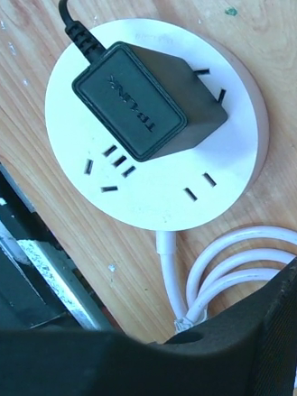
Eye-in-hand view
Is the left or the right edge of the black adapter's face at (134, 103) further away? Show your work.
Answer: Normal (right, down, forward): (-0.43, 0.24, -0.87)
Result: Left.
